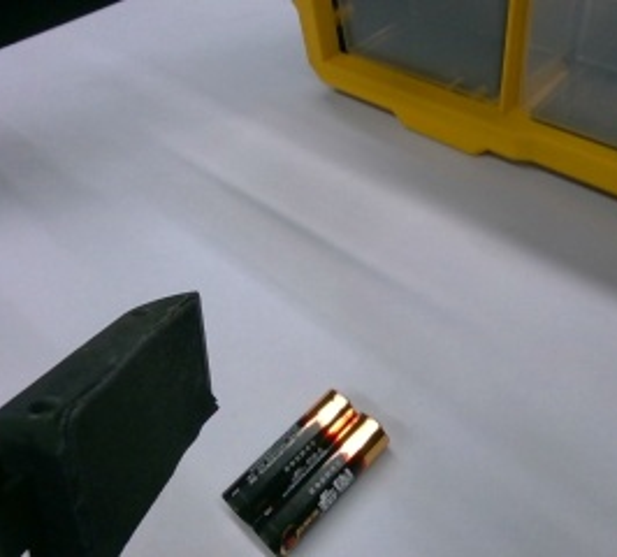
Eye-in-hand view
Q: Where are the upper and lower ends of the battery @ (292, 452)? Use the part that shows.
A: (343, 397) and (236, 513)
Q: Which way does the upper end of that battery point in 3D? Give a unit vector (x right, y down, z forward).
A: x=0.70, y=-0.63, z=0.35
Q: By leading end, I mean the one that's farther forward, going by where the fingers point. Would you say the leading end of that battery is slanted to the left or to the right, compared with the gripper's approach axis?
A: to the right
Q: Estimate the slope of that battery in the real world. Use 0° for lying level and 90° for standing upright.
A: 0°
